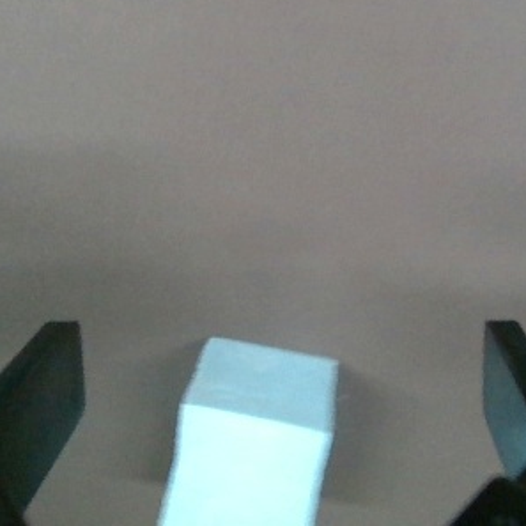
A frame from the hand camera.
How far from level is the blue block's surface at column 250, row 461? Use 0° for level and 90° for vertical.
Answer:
7 deg
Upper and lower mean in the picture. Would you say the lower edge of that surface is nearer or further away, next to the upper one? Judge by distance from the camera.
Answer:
Further away
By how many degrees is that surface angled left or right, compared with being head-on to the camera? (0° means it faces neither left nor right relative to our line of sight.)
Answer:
Left by 5 deg
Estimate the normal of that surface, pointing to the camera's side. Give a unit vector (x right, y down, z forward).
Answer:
[-0.07, 0.23, -0.97]
